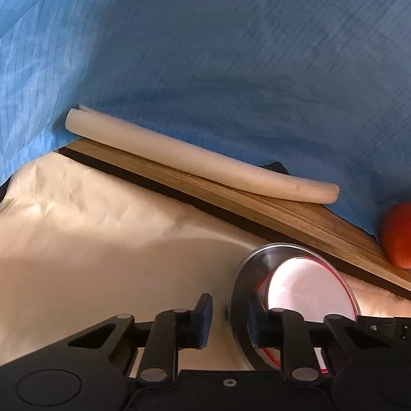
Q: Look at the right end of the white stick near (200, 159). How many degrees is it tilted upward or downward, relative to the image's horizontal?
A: downward by 18 degrees
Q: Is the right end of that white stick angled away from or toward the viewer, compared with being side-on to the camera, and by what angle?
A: away from the viewer by 8 degrees
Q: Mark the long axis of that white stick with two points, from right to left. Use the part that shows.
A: (332, 209) and (64, 123)
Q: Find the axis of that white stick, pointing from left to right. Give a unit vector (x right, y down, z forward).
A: x=0.94, y=0.28, z=0.17
